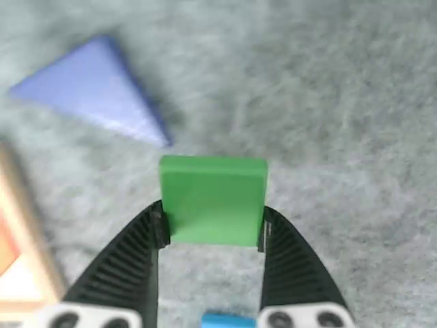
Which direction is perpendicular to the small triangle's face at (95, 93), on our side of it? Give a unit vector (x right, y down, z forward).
x=-0.08, y=0.48, z=-0.87
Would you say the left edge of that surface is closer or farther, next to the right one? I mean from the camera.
farther
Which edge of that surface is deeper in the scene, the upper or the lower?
the lower edge
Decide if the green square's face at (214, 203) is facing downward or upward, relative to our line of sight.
downward
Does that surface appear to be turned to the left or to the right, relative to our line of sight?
to the left
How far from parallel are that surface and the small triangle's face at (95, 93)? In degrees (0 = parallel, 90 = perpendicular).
5°
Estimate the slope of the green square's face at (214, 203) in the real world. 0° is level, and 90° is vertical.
5°
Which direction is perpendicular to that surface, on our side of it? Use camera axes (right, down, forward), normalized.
x=-0.12, y=0.54, z=-0.83
